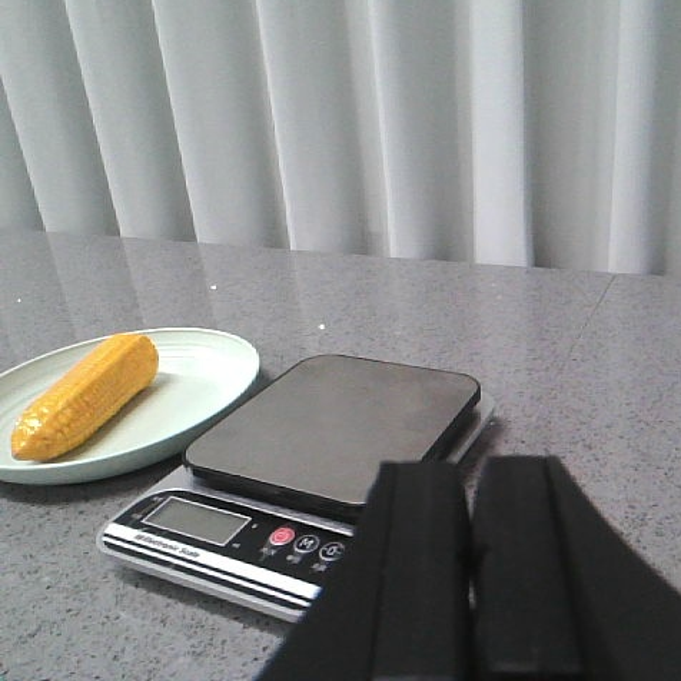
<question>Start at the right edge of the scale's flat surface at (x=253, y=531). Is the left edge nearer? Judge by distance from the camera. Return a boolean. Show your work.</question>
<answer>Normal (right, down, forward): (-0.18, -0.84, -0.51)
Result: false</answer>
